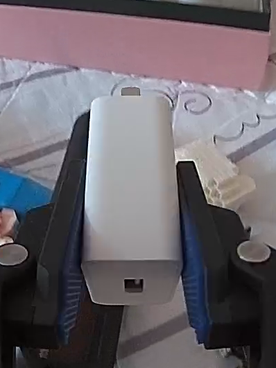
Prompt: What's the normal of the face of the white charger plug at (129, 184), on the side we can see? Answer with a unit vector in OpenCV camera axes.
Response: (-0.02, -0.52, -0.85)

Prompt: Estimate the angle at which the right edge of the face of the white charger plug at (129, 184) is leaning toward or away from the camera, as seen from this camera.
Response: Toward the camera by 3 degrees.

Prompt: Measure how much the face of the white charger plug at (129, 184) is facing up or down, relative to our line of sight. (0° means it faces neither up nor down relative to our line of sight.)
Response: Up by 31 degrees.

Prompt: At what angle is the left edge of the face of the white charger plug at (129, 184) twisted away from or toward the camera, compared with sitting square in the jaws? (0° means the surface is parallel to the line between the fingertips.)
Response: Away from the camera by 3 degrees.

